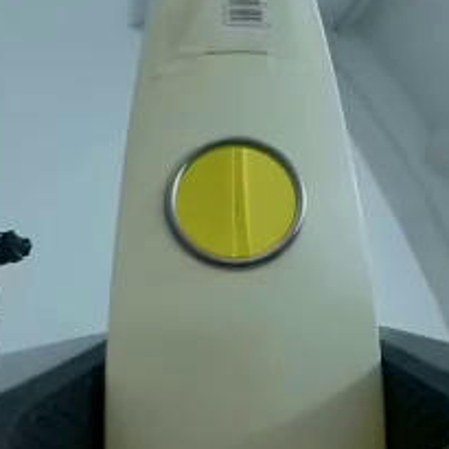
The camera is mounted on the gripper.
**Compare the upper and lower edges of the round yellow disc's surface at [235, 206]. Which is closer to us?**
The lower edge

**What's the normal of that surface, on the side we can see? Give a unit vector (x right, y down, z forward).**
(-0.02, -0.24, -0.97)

